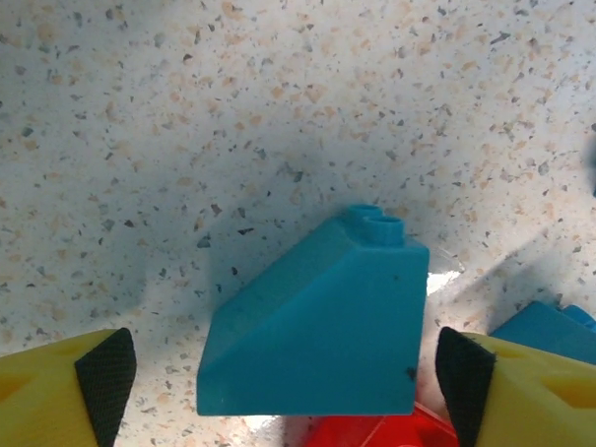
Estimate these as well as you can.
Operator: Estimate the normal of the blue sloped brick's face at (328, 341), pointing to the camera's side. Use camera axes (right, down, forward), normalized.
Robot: [0.08, 0.19, -0.98]
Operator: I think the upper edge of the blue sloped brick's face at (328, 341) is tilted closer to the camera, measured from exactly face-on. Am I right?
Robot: yes
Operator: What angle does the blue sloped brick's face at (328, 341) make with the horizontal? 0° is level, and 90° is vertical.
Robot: 1 degree
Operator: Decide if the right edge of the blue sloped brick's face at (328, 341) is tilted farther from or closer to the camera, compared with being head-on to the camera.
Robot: farther
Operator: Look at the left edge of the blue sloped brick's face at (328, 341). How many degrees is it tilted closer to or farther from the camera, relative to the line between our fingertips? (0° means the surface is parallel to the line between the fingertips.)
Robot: closer by 3 degrees
